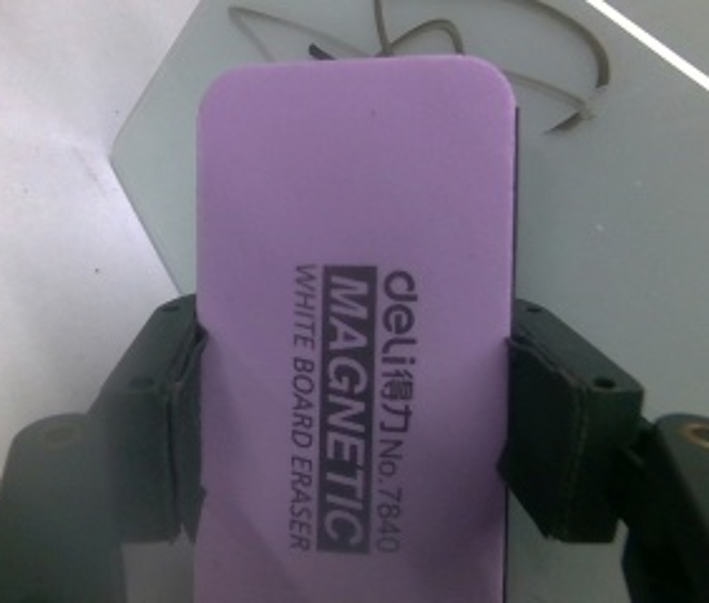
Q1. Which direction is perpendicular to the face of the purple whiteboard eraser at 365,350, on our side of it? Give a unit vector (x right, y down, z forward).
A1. (0.00, -0.01, -1.00)

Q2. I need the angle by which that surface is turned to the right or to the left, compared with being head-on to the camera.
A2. To the right by 1 degree.

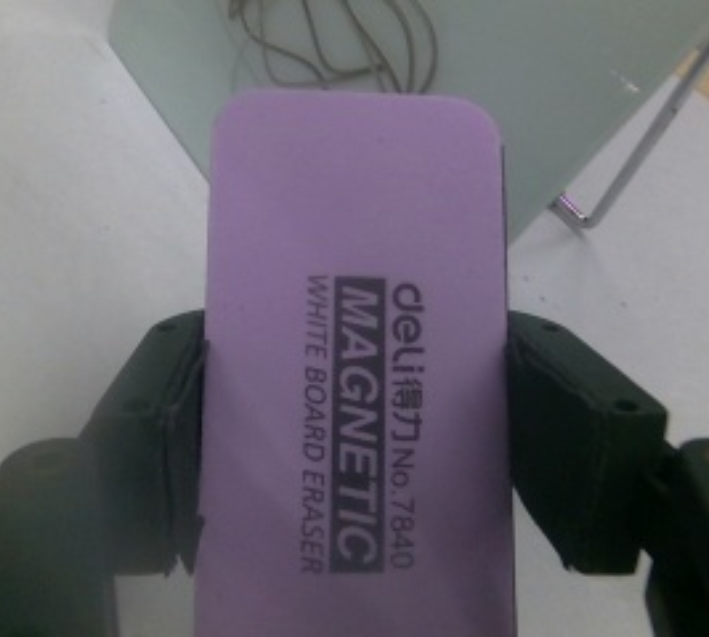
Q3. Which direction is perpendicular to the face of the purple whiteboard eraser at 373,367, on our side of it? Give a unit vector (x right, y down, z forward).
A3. (0.12, -0.11, -0.99)

